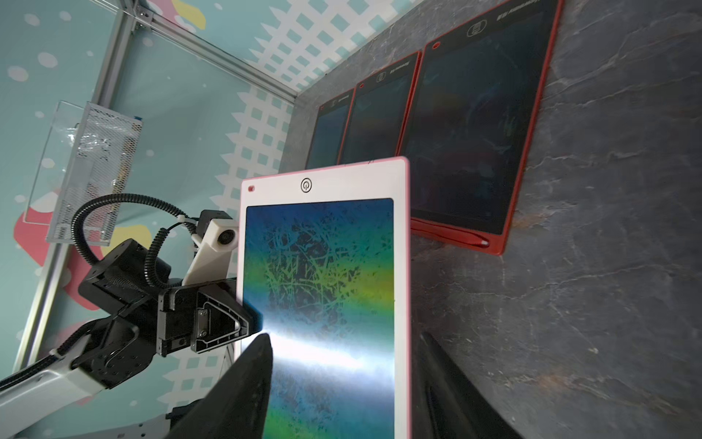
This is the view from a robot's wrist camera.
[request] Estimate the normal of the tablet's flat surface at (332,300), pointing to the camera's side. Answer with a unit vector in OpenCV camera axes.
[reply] [-0.50, 0.03, -0.86]
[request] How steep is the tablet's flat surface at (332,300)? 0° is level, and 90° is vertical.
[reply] 27°
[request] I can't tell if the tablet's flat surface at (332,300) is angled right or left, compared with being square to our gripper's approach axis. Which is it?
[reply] left
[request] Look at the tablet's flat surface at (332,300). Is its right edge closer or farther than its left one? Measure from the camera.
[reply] closer
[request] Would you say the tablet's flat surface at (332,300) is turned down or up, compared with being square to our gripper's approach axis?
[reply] up
